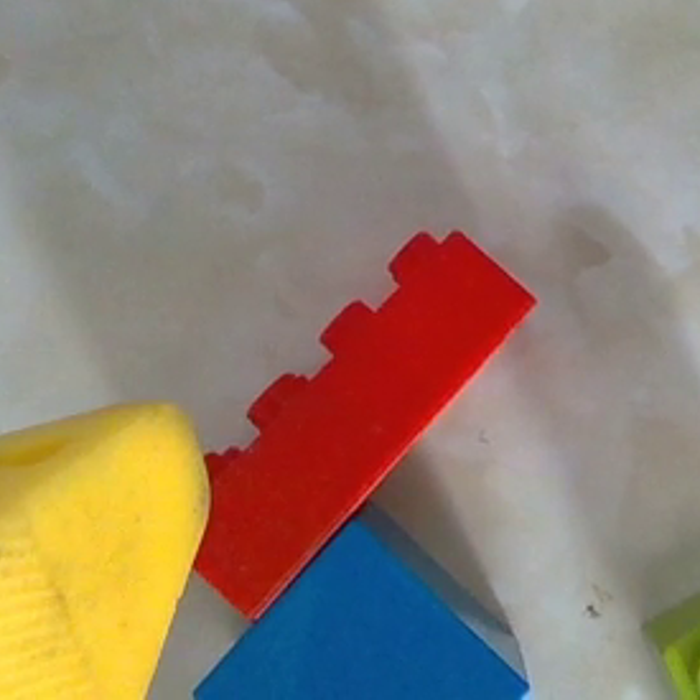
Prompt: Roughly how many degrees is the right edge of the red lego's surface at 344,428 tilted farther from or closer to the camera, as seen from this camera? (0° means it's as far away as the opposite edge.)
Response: closer to the camera by 8°

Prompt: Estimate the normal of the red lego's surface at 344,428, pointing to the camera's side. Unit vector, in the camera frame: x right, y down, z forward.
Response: (-0.13, -0.08, -0.99)

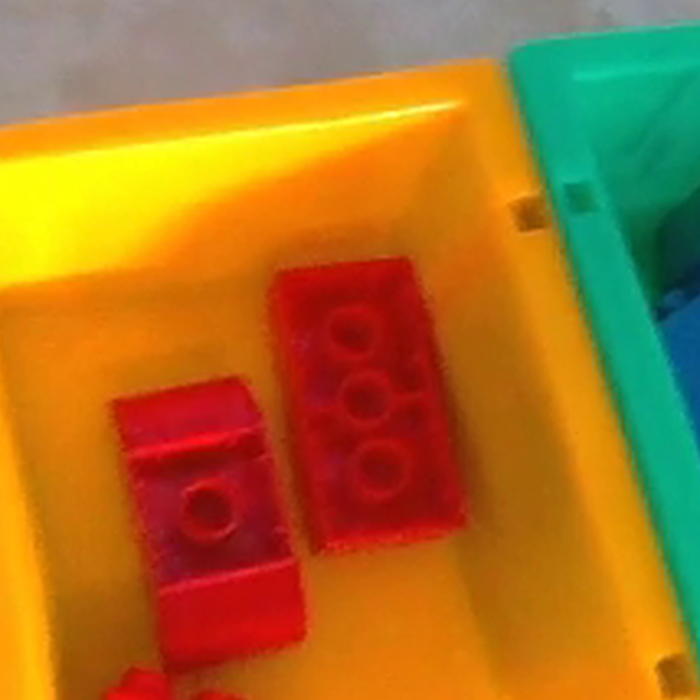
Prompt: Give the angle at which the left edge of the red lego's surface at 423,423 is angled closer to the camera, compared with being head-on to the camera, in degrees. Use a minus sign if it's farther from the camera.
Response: 7

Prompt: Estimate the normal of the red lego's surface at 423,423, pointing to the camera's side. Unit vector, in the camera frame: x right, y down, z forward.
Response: (0.07, -0.28, -0.96)

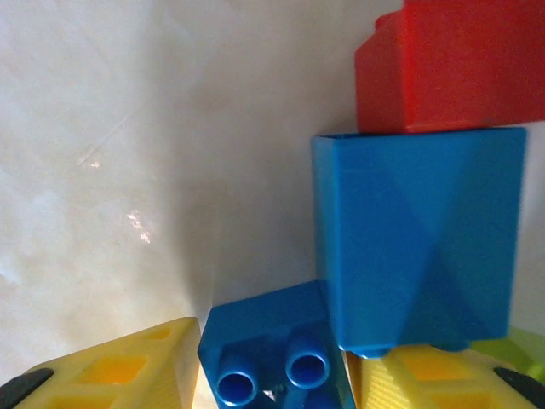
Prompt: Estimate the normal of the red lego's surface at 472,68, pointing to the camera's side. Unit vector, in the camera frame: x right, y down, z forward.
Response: (-0.01, 0.19, -0.98)

